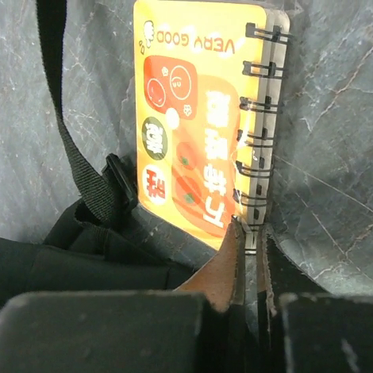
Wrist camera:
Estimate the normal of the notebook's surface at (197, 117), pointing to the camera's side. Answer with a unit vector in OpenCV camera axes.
(-0.74, 0.25, -0.63)
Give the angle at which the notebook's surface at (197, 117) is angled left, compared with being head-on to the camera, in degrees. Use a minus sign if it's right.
47
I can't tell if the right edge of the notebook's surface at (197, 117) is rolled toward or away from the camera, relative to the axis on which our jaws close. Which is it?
toward the camera
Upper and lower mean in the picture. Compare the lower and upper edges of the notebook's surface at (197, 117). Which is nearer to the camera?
the upper edge
